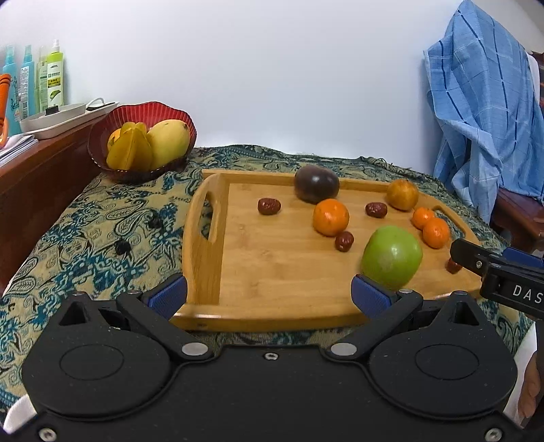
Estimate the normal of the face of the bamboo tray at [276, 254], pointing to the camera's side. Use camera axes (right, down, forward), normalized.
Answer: [0.11, -0.82, -0.56]
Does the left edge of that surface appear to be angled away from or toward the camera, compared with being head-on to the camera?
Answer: toward
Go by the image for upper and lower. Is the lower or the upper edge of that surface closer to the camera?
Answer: lower
